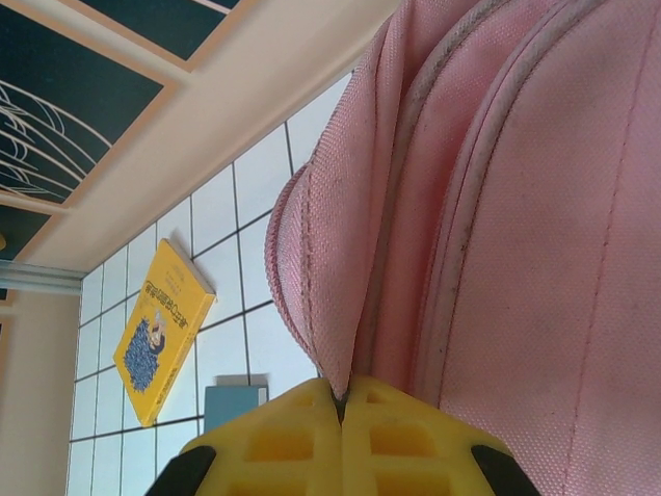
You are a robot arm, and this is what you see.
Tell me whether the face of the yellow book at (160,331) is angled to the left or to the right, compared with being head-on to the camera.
To the left.
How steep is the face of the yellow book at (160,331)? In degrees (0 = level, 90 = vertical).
2°.
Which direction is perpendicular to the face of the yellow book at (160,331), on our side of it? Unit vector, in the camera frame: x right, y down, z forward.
[-0.63, -0.17, -0.76]
